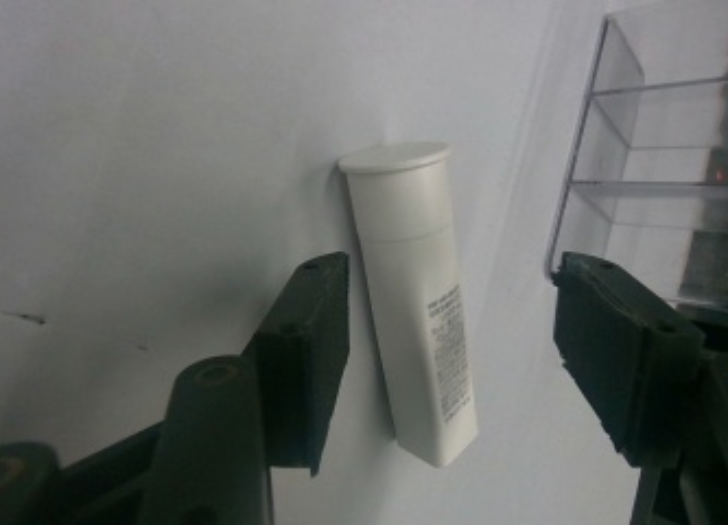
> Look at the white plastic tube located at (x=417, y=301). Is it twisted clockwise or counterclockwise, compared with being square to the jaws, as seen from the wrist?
CCW.
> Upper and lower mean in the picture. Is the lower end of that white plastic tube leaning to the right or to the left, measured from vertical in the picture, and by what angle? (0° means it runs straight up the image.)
Right by 9 degrees.
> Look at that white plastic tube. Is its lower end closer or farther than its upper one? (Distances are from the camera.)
Farther.
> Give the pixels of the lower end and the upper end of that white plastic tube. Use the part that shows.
(x=443, y=466) and (x=392, y=144)
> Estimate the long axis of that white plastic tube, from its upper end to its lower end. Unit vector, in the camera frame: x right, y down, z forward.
x=0.18, y=0.92, z=0.35
